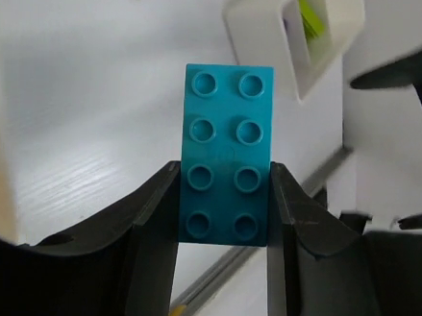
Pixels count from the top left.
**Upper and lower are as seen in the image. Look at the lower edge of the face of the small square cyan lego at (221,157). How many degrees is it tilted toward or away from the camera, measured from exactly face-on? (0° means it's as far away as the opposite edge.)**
2° away from the camera

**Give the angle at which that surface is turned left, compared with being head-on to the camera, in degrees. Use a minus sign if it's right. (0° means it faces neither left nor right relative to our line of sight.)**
3

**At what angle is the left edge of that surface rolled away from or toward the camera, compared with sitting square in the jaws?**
1° away from the camera

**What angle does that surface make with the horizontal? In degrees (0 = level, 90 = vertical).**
56°

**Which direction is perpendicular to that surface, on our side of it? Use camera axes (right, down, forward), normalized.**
x=-0.09, y=0.03, z=-1.00

